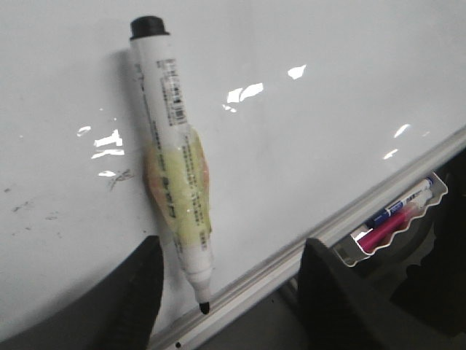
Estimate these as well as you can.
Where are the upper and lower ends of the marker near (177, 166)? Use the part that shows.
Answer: (146, 16) and (207, 313)
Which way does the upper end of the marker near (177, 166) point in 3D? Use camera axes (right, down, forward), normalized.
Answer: x=-0.16, y=-0.94, z=-0.30
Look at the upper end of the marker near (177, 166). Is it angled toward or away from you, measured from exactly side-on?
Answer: Toward me
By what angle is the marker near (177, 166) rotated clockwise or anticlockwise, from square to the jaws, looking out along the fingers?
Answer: Anticlockwise by 11 degrees
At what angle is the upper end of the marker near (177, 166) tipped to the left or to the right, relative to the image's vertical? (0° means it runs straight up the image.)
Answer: To the left by 12 degrees
